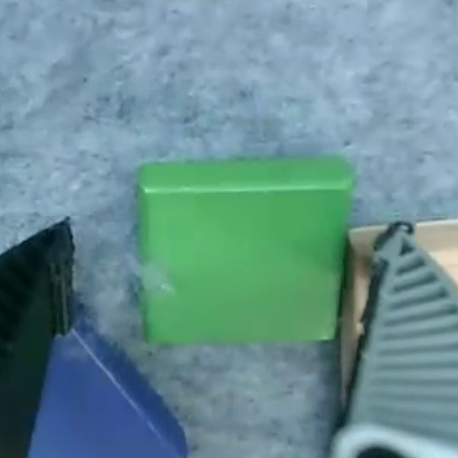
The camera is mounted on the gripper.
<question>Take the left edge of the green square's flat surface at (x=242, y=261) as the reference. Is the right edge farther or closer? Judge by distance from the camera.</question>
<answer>Farther.</answer>
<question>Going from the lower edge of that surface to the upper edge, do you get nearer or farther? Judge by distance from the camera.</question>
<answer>Nearer.</answer>
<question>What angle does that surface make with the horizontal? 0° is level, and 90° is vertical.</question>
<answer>1 degree.</answer>
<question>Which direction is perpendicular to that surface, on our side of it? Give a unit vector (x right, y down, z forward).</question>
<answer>[0.13, 0.55, -0.83]</answer>
